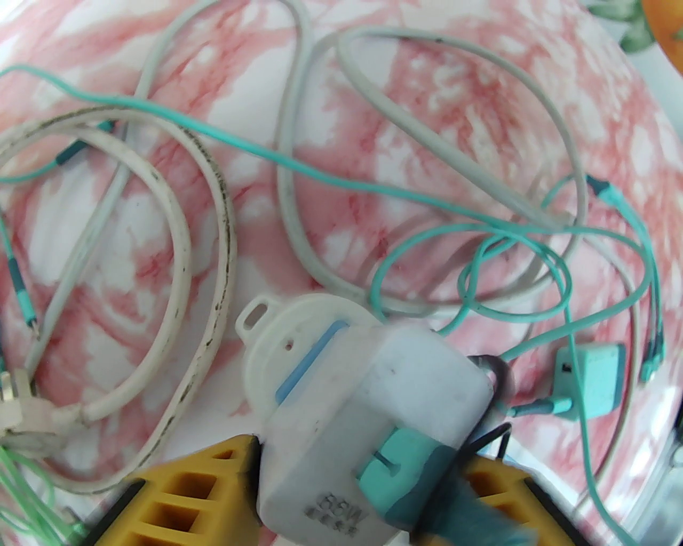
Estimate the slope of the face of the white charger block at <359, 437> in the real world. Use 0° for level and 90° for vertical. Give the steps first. Normal (right, down, forward): [0.14, -0.06, -0.99]
Up: [0.23, -0.11, -0.97]
Result: 6 degrees.
